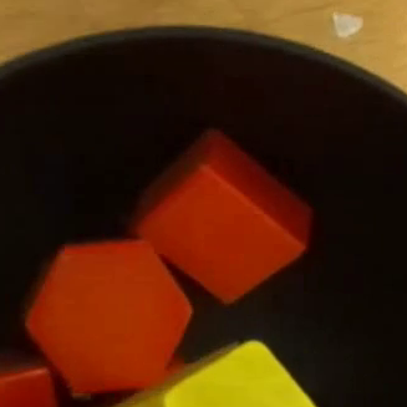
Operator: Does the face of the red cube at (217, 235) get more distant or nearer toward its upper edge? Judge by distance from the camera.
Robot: Nearer.
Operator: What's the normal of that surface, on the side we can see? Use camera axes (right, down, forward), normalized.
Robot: x=-0.14, y=0.56, z=-0.82
